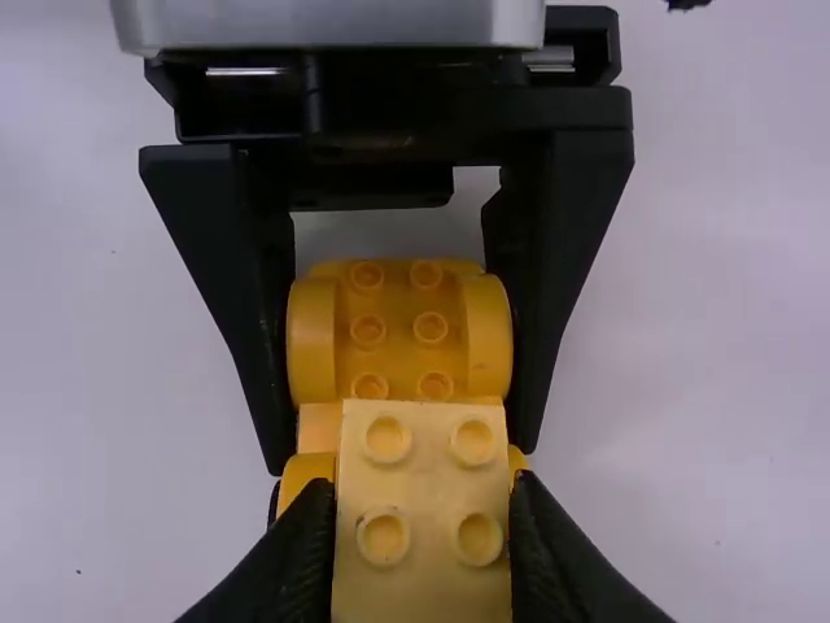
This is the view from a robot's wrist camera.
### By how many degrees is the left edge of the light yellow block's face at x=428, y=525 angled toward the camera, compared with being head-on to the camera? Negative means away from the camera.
7

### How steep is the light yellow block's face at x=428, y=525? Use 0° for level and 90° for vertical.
9 degrees

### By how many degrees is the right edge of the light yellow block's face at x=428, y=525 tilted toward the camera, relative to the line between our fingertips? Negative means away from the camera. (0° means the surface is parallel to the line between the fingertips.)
-6

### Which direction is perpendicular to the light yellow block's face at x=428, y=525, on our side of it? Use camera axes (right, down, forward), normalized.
x=0.09, y=-0.37, z=-0.93

